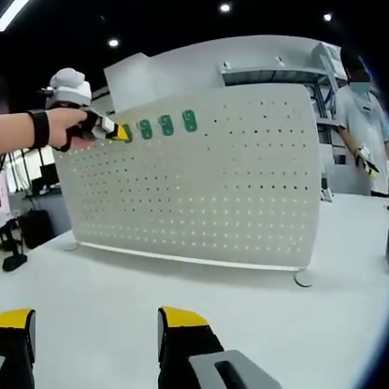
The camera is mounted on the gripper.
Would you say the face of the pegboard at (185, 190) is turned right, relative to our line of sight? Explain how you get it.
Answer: Normal (right, down, forward): x=-0.24, y=0.25, z=-0.94
Result: nope
